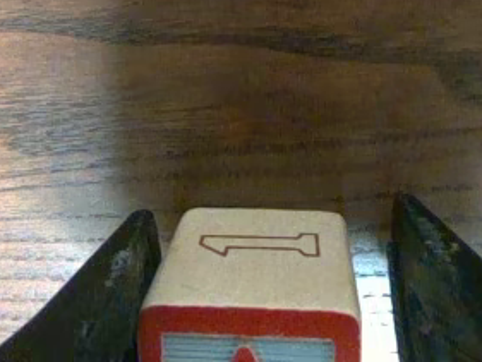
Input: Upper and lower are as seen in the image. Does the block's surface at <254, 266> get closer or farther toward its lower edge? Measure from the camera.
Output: Closer
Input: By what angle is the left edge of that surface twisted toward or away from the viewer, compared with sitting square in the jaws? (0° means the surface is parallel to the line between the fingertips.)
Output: Toward the viewer by 1 degree
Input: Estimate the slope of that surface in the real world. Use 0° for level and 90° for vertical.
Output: 84 degrees
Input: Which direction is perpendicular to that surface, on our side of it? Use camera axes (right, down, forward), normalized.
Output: x=0.01, y=-0.89, z=-0.46
